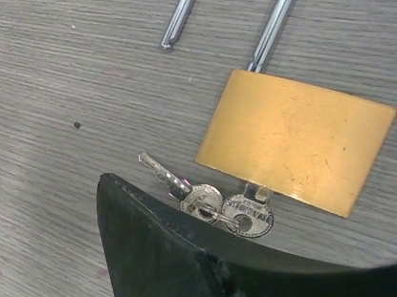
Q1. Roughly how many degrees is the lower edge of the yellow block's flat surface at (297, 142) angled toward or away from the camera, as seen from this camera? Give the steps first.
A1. Normal (right, down, forward): (-0.08, -0.10, -0.99)
Result: 7 degrees toward the camera

